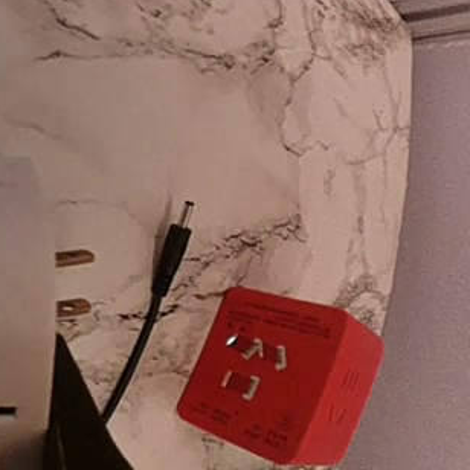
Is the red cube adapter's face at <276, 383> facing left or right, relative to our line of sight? Left.
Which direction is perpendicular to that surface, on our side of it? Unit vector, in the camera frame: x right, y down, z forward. [-0.50, -0.36, -0.79]
